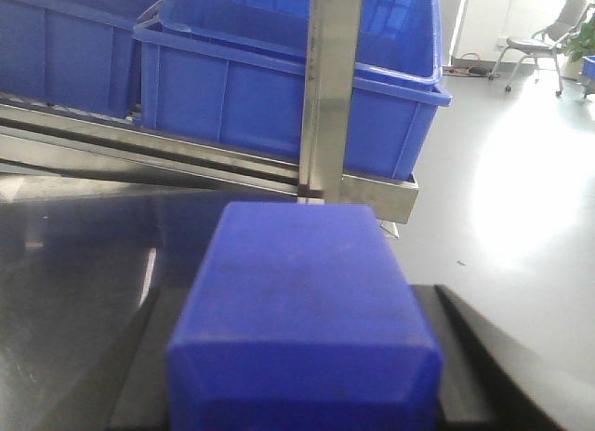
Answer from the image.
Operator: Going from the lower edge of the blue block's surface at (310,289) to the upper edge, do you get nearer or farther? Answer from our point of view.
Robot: Farther
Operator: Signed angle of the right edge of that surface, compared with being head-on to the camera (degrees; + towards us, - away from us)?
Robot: -2
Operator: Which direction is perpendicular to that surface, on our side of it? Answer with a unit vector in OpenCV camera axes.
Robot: [0.00, -0.91, -0.42]
